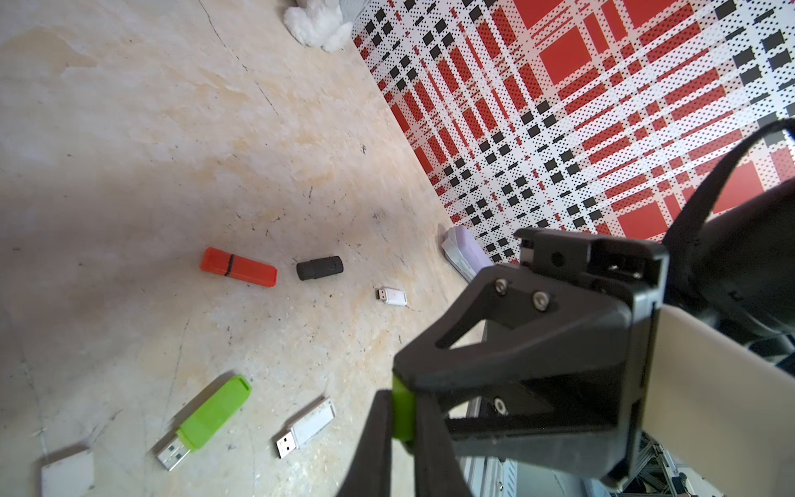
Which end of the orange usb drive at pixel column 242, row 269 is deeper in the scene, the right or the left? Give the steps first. Ends: right column 277, row 279; left column 202, row 257
Axis, left to right (right, down, forward): (0.68, 0.33, 0.65)
Result: The right end
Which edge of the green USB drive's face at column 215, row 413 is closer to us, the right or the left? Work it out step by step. Normal (right, down, forward): (0.76, -0.36, -0.53)
Result: The left edge
